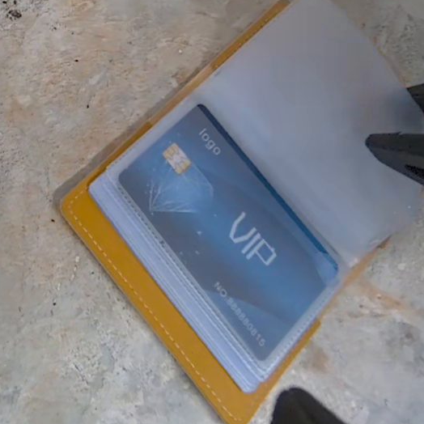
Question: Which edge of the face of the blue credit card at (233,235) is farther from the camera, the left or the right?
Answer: The right edge.

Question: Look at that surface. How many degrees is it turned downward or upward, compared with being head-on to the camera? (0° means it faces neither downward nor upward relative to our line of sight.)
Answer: Upward by 9 deg.

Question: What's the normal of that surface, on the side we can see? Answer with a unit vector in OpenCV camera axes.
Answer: (0.45, -0.17, -0.88)

